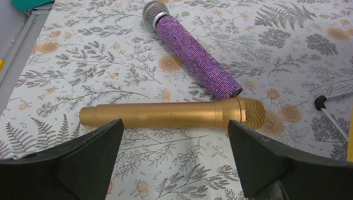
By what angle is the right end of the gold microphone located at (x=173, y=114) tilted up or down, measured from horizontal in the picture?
up by 1 degree
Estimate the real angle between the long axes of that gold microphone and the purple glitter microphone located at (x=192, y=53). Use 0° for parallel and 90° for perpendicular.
56 degrees
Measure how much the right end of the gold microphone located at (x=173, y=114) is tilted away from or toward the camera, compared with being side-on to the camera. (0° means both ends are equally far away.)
toward the camera by 5 degrees
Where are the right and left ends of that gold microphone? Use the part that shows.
(x=265, y=112) and (x=79, y=116)
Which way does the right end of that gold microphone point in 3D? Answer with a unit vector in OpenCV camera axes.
x=1.00, y=-0.03, z=-0.05
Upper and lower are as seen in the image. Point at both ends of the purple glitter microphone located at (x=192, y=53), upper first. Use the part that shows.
(x=146, y=4) and (x=234, y=98)
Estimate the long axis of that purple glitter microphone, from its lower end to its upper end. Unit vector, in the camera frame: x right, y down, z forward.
x=-0.56, y=-0.73, z=0.39
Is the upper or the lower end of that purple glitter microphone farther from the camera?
the upper end
